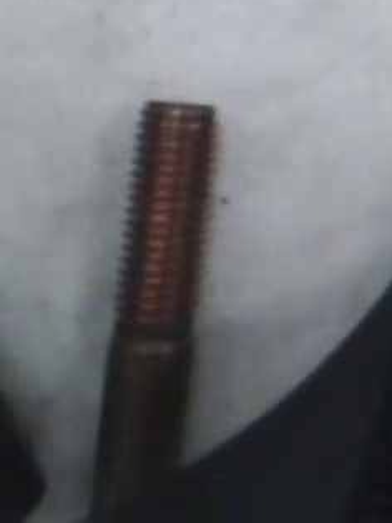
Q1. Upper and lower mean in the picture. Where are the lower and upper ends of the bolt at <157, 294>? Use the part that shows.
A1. <133, 508> and <180, 104>

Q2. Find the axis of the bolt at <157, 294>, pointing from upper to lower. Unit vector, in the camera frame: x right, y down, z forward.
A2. [-0.07, 0.98, 0.17]

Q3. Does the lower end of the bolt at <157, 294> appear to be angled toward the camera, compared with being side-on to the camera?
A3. No

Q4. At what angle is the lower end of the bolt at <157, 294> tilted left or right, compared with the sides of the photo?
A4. 7° left

